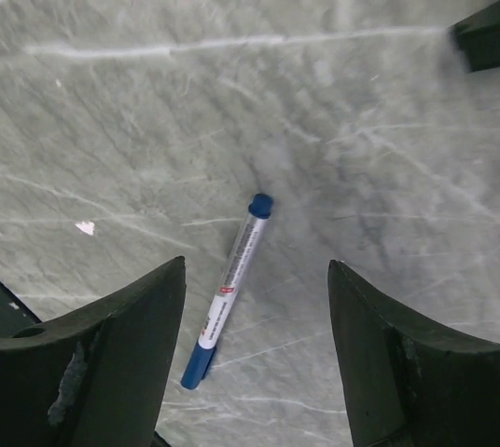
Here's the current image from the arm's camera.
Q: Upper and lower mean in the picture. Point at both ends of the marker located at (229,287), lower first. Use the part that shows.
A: (188,389) and (265,194)
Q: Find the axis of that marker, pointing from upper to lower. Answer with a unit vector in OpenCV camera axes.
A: (-0.31, 0.81, 0.50)
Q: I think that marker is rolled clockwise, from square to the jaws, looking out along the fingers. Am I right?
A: yes
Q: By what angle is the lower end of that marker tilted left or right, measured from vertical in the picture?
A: 22° left
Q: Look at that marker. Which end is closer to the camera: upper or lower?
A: upper
